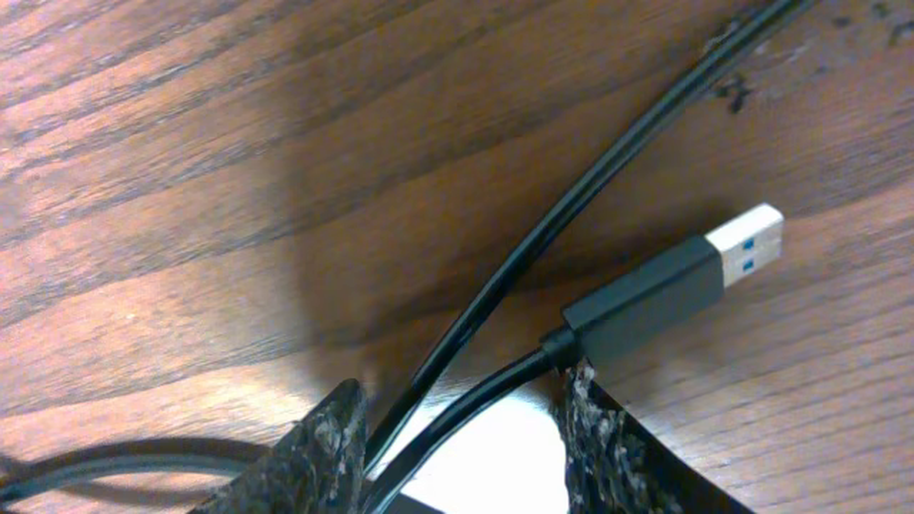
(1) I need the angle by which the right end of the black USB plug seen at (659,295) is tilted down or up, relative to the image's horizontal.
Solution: 30° up.
